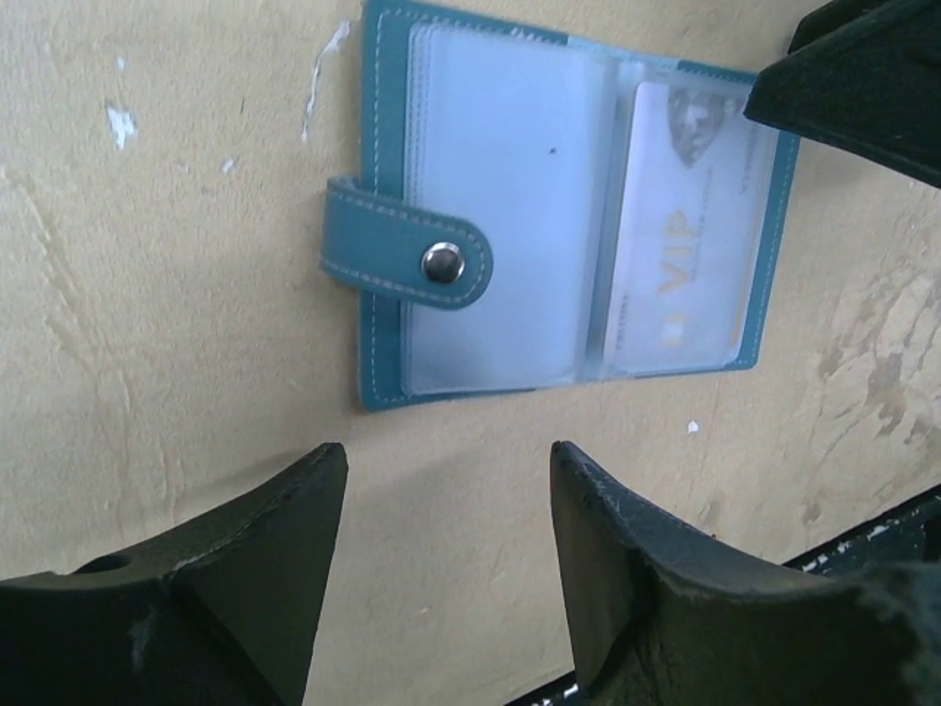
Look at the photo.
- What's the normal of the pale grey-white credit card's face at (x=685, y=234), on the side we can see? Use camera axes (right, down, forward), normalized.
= x=0.38, y=0.27, z=-0.88
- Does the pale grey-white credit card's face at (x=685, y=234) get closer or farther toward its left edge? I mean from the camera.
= Closer
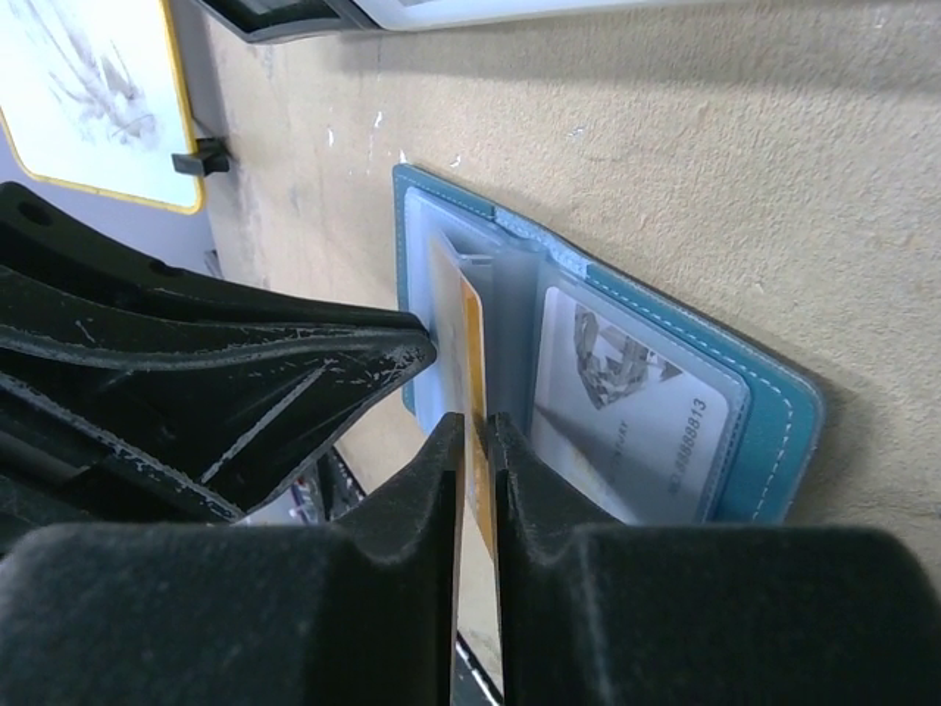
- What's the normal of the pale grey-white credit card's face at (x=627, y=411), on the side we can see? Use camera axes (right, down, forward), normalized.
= x=-0.88, y=0.21, z=-0.43
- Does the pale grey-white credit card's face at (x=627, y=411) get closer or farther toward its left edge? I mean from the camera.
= Farther
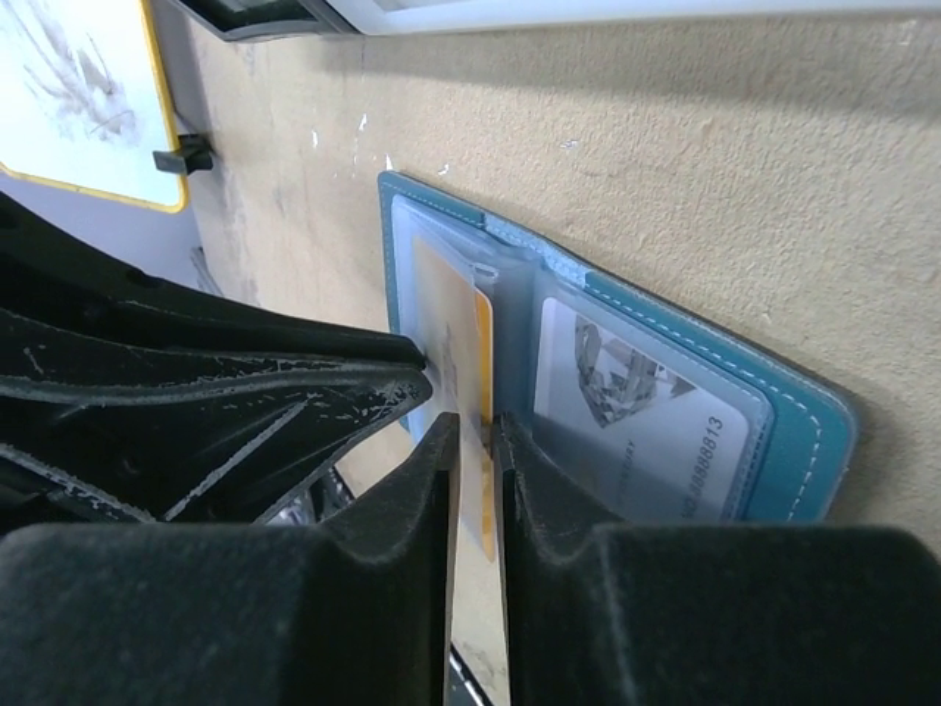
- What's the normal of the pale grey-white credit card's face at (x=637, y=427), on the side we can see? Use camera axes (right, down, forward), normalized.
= x=-0.82, y=0.26, z=-0.51
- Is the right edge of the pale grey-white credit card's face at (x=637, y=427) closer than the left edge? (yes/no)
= Yes
